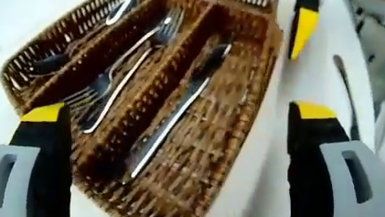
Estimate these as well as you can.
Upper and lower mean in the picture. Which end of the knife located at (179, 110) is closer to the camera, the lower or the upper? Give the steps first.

Ends: upper (228, 37); lower (123, 176)
Axis, lower to upper (right, down, forward): (0.51, -0.76, 0.41)
Result: lower

